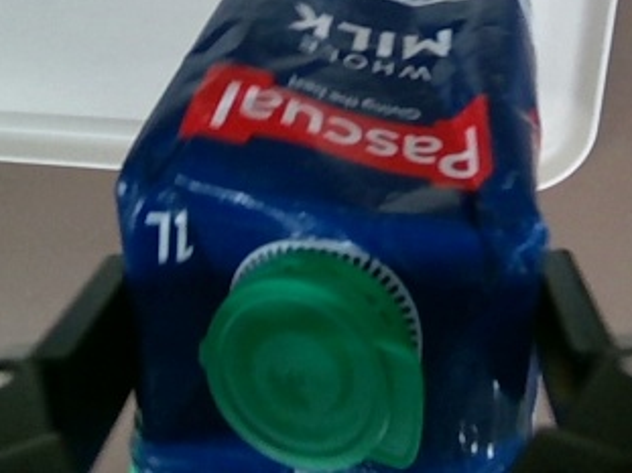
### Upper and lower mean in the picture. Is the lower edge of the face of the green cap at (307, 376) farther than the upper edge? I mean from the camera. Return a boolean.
true

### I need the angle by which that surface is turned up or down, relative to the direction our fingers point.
7 deg down

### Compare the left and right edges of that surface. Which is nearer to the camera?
right

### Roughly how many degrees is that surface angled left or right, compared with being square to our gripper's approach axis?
11 deg left

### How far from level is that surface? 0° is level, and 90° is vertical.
11 deg

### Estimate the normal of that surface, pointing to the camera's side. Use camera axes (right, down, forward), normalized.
[-0.27, 0.51, -0.82]

